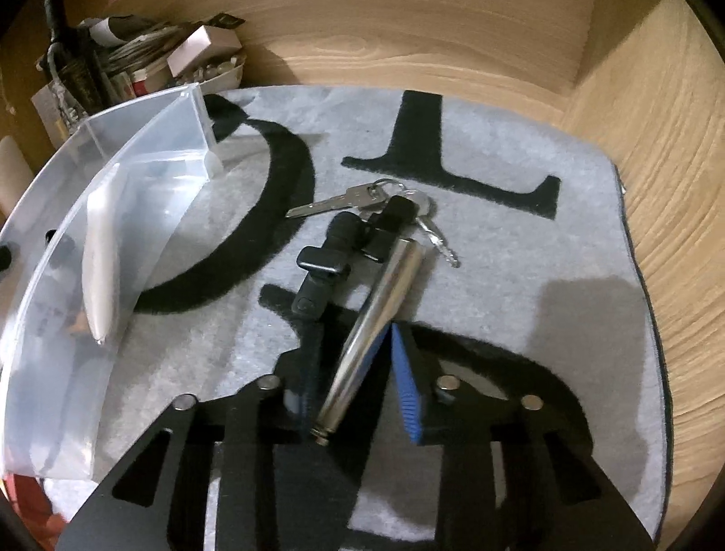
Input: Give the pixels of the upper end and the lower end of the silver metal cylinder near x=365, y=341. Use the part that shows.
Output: x=410, y=239 and x=316, y=440
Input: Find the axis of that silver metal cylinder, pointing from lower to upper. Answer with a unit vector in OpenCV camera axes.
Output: [0.41, -0.83, 0.38]
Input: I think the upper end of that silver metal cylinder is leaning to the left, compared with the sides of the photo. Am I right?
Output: No
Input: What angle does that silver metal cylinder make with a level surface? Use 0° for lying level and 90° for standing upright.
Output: 5°
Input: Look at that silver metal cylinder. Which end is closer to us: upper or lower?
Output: The lower end
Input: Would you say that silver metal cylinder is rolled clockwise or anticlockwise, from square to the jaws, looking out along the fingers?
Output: Clockwise
